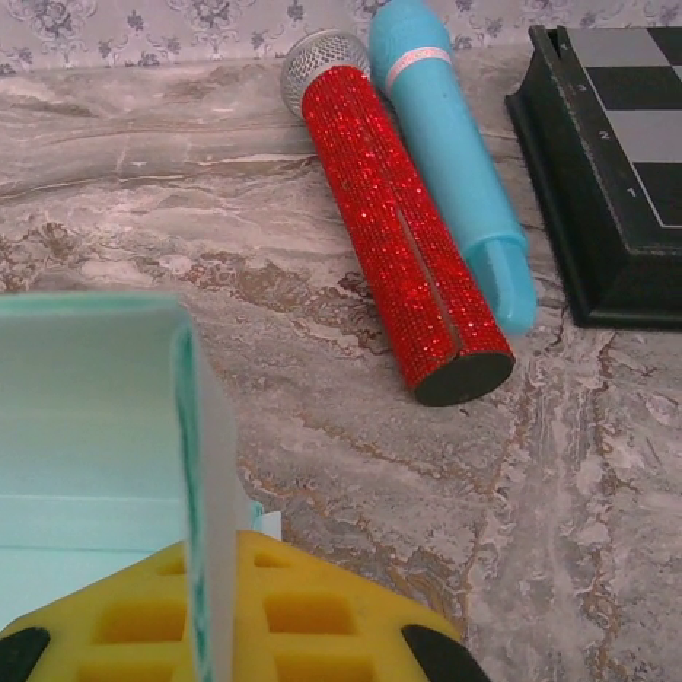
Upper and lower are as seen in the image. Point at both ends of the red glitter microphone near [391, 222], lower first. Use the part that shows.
[467, 401] and [309, 34]
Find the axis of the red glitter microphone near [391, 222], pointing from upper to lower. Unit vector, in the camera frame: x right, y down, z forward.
x=0.24, y=0.80, z=-0.55
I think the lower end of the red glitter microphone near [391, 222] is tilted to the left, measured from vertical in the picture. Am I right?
no
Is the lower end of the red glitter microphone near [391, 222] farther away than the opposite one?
no
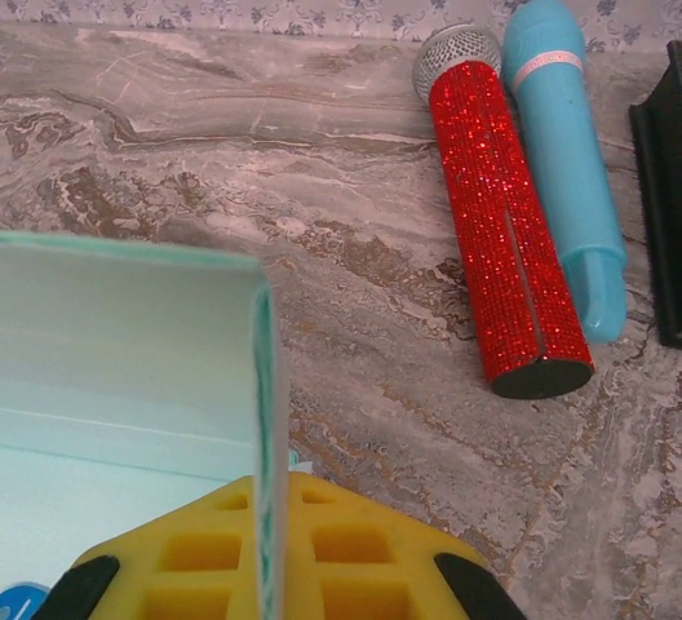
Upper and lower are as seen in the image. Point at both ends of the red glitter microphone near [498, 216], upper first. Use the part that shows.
[446, 28] and [545, 397]
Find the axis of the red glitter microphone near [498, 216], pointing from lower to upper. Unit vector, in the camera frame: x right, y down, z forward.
x=-0.03, y=-0.84, z=0.54
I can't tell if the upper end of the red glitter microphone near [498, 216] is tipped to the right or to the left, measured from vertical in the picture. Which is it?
left
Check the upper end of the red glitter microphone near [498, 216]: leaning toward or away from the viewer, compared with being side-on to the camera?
away
